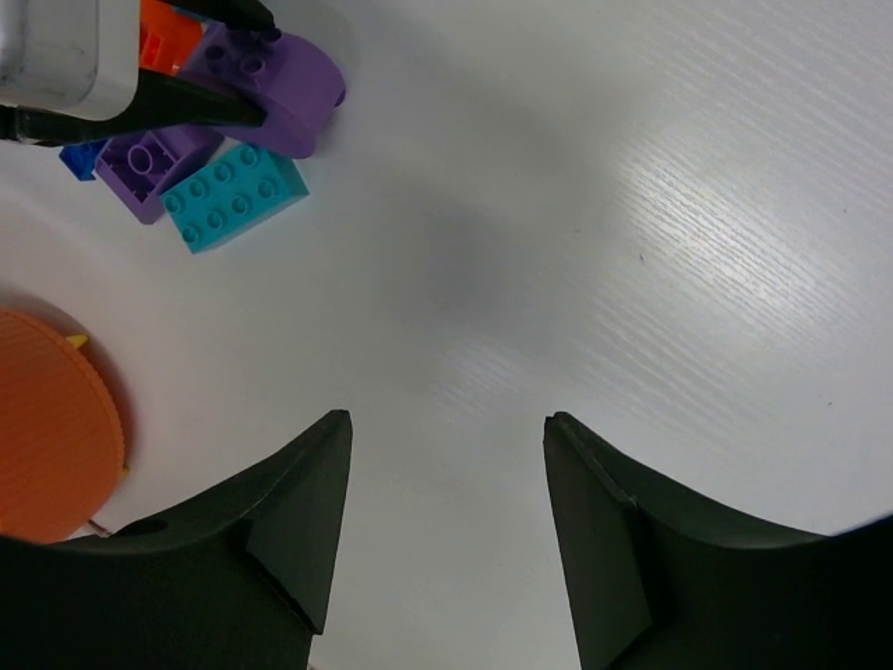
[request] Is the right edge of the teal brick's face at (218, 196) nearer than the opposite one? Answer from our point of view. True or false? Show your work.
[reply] Normal (right, down, forward): [-0.20, 0.31, -0.93]
Result: True.
